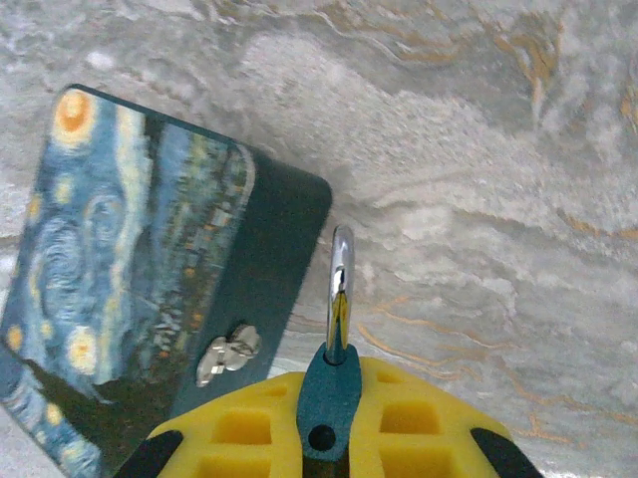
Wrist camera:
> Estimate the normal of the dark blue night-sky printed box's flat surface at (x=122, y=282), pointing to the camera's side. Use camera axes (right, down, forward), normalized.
(-0.43, -0.01, -0.90)
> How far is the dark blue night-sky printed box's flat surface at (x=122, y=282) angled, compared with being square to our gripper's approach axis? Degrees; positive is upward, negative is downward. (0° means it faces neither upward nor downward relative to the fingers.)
27
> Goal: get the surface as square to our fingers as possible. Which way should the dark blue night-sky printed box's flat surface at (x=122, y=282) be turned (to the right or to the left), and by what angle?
Turn it 27° right.
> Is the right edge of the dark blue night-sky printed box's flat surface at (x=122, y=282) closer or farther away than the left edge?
Closer.
